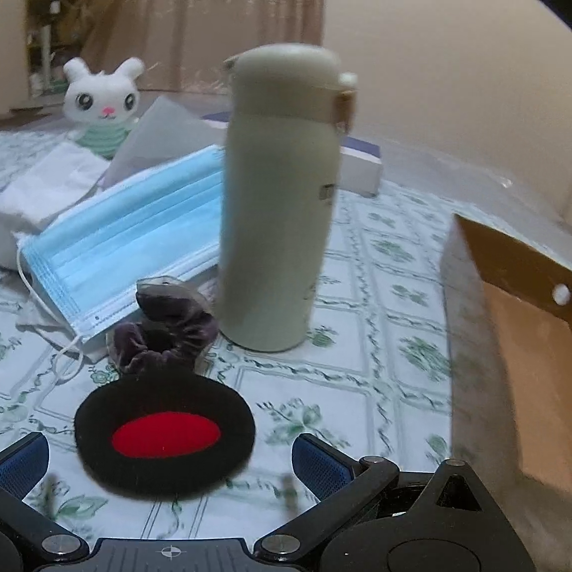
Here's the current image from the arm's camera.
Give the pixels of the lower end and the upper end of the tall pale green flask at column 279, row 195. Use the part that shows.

column 256, row 351 and column 289, row 42

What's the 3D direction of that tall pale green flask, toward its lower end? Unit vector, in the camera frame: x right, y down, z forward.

[-0.16, 0.87, 0.46]

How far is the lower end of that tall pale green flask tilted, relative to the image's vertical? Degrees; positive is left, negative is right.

6

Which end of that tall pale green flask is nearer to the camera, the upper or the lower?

Upper.

